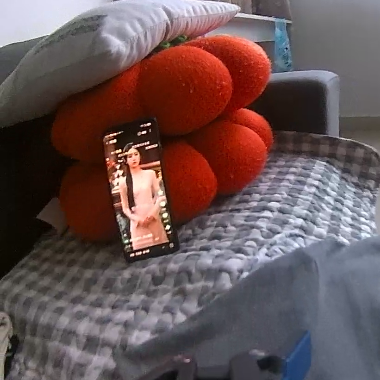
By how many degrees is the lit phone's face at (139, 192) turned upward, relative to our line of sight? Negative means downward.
-5
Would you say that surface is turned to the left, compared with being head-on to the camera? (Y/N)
Y
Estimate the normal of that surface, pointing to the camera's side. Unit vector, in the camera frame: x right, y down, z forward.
(-0.13, 0.08, -0.99)
